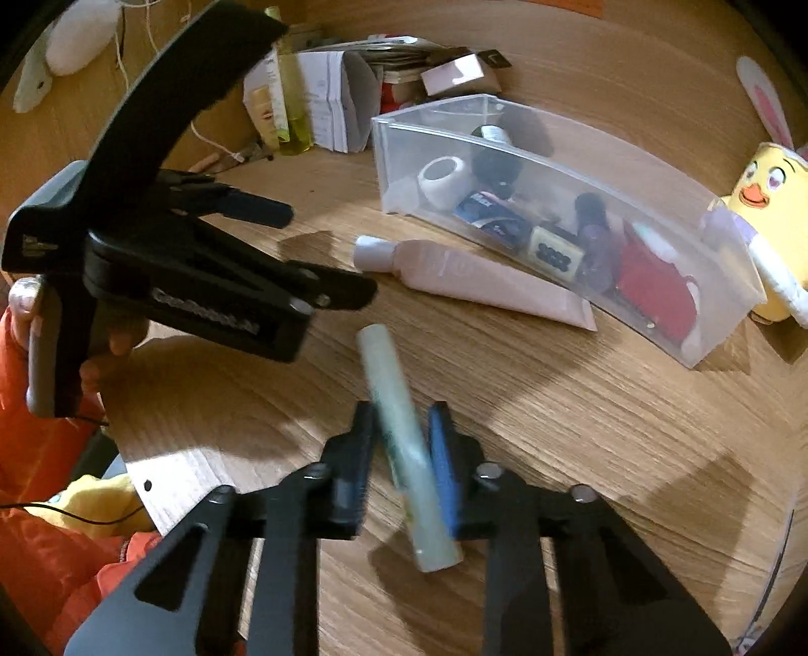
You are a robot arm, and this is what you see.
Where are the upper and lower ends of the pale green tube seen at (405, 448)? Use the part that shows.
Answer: (372, 324) and (441, 569)
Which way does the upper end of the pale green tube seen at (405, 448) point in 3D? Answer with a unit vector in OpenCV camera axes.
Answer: (-0.26, -0.76, 0.60)
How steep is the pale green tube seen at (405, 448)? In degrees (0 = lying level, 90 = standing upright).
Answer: 0 degrees
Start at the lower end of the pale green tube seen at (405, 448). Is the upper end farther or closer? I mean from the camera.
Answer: Farther
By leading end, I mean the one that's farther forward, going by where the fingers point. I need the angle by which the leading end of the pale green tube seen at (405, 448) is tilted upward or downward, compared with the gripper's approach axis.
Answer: Upward by 38 degrees
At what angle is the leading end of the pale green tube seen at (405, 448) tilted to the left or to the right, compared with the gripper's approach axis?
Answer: To the left by 18 degrees
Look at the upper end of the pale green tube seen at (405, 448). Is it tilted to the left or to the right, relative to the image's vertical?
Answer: To the left
